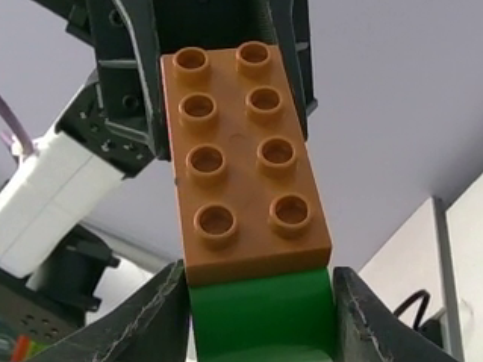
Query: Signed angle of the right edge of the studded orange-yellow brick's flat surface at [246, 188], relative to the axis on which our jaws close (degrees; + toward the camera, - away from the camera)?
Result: 0
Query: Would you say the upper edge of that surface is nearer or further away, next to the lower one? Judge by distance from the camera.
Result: Further away
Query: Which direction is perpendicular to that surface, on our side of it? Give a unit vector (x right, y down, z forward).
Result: (-0.06, -0.57, -0.82)
